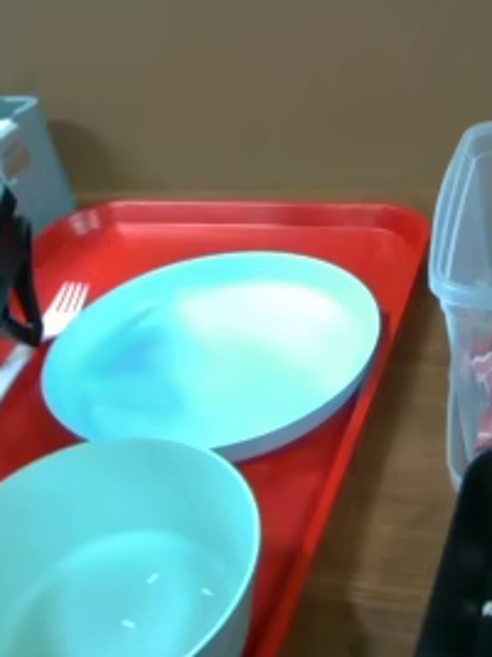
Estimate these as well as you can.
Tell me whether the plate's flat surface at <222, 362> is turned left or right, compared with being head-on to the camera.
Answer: Left
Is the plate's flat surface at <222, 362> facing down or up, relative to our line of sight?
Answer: Up
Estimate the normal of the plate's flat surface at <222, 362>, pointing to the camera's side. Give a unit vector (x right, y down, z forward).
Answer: (-0.17, -0.82, -0.54)
